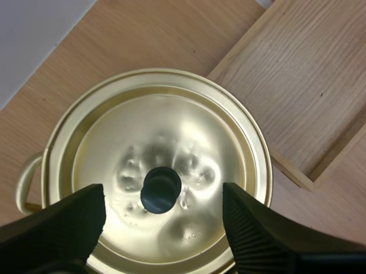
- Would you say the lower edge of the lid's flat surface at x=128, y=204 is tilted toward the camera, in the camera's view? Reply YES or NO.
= NO
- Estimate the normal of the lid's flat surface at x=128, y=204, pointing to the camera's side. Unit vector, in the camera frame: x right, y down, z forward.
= (0.00, 0.17, -0.99)
